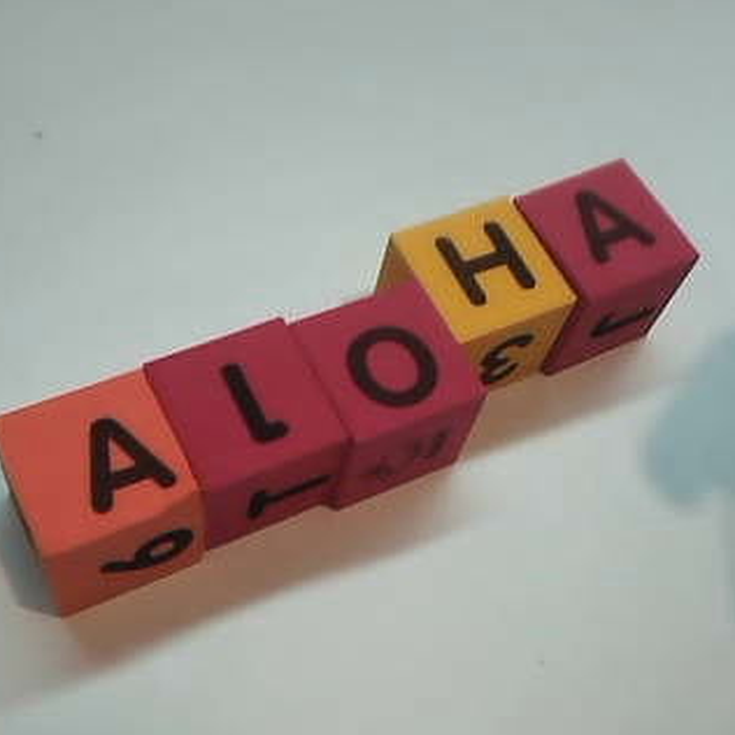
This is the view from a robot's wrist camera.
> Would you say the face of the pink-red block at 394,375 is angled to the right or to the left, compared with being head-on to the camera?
to the right
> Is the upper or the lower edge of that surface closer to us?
the lower edge
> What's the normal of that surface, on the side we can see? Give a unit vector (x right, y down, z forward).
x=0.14, y=-0.54, z=-0.83
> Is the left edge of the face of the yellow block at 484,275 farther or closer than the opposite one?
closer
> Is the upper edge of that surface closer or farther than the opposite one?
farther
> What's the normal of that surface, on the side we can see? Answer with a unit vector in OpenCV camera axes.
x=0.14, y=-0.53, z=-0.84
